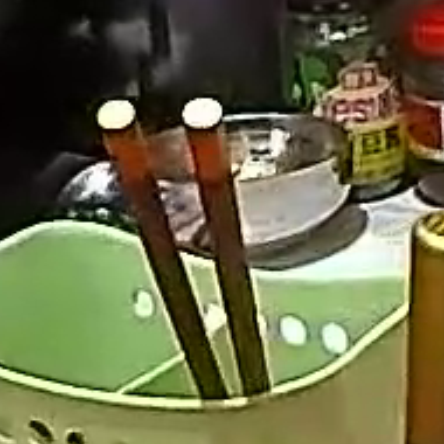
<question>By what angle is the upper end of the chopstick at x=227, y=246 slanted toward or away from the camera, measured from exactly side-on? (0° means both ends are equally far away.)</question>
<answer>Toward the camera by 54°.</answer>
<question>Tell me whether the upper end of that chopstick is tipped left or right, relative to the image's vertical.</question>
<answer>Left.</answer>
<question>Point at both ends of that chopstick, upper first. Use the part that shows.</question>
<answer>x=197, y=96 and x=259, y=396</answer>
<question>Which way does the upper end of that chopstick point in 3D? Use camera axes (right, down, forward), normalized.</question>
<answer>x=-0.12, y=-0.61, z=-0.78</answer>
